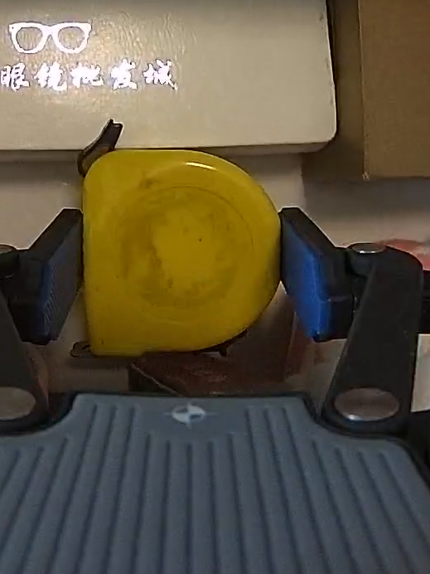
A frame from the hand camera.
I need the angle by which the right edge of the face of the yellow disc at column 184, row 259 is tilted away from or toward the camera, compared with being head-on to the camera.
4° away

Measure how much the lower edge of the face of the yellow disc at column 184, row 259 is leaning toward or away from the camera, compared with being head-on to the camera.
7° away

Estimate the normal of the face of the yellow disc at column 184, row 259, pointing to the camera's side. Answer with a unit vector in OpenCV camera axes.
[0.12, 0.16, -0.98]

